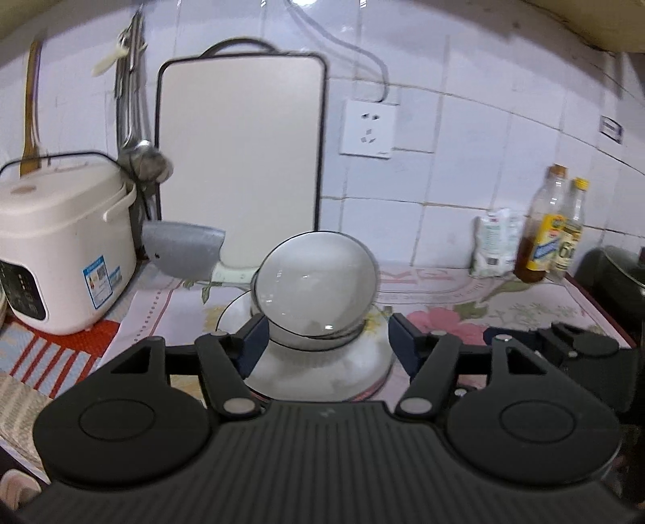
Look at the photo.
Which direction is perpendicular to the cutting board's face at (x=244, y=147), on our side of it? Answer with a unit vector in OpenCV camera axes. [0.04, 0.39, -0.92]
